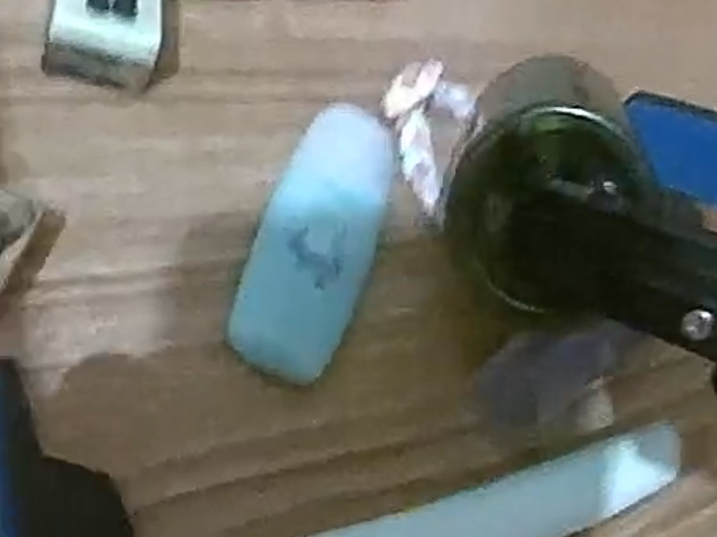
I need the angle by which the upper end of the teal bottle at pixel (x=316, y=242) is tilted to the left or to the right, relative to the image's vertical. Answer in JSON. {"direction": "right", "degrees": 19}
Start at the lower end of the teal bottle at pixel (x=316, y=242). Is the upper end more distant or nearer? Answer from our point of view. more distant
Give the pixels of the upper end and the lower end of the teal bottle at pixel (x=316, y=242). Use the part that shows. (x=360, y=107) and (x=265, y=375)
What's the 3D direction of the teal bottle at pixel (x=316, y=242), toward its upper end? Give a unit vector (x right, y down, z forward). [0.22, -0.71, 0.67]
